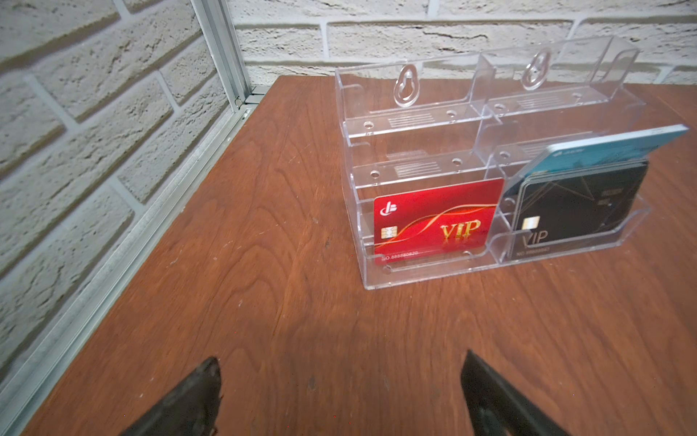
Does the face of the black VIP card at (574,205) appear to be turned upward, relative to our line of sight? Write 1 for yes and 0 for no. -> 0
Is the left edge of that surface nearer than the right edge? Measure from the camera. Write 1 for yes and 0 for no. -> 1
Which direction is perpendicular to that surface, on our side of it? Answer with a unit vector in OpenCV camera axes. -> [0.11, 0.50, -0.86]
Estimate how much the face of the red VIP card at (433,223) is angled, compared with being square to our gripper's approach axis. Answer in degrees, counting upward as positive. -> -7
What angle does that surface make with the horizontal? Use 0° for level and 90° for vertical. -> 72 degrees.
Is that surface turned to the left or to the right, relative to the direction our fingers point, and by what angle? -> 4 degrees right.
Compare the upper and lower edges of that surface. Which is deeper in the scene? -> Lower.
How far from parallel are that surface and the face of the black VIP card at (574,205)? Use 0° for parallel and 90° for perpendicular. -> 1 degree.
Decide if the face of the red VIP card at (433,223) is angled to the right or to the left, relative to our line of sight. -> Right.
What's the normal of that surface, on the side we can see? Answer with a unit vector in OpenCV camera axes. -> [0.11, 0.52, -0.85]
